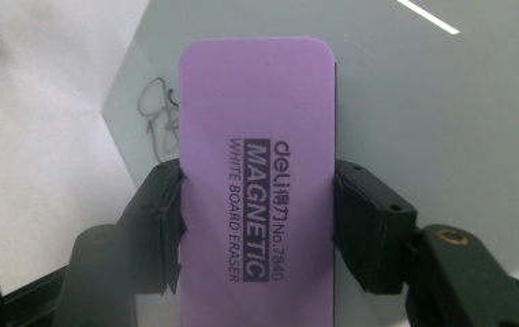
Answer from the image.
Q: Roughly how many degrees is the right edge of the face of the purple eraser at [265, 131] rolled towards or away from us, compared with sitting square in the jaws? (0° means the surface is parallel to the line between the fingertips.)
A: 7° towards
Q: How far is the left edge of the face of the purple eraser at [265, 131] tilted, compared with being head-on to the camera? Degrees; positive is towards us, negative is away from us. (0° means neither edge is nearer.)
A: 0
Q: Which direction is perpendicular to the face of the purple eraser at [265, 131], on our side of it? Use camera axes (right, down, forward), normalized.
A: [-0.02, -0.09, -1.00]
